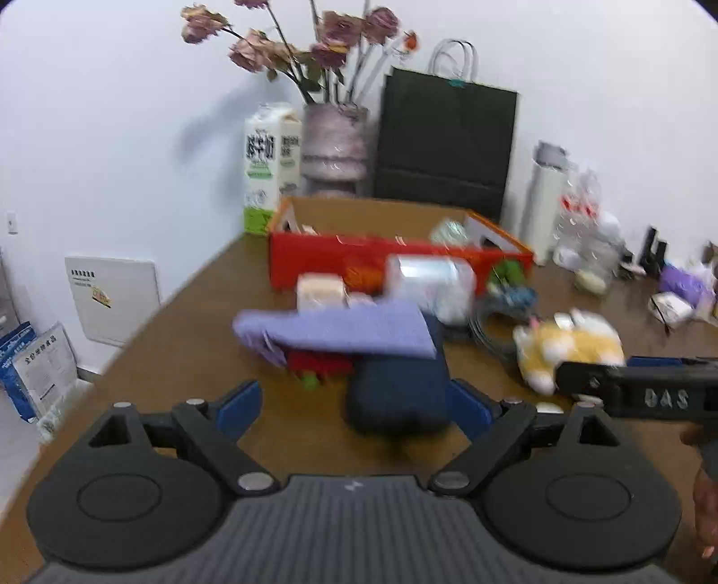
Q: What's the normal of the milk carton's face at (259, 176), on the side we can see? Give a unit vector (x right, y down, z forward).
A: x=-0.35, y=0.38, z=-0.86
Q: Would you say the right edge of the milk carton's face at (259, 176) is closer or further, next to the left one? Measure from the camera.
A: closer
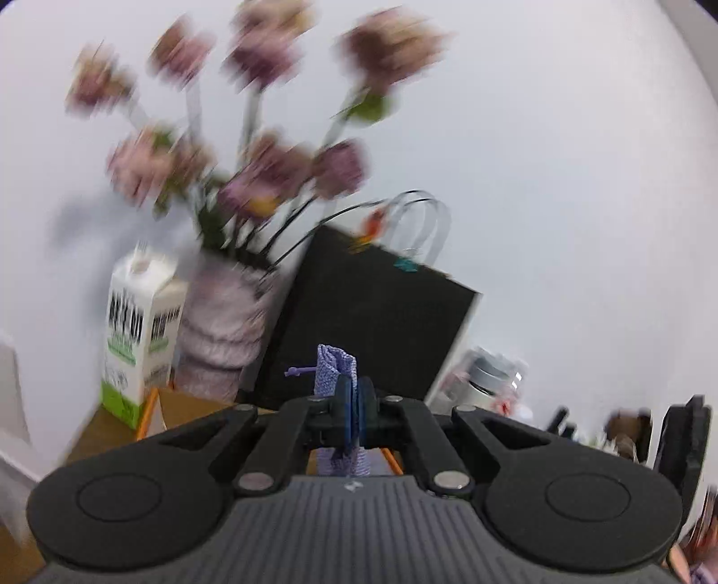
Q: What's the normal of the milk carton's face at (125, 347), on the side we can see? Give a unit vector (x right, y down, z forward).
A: x=-0.08, y=0.15, z=-0.99
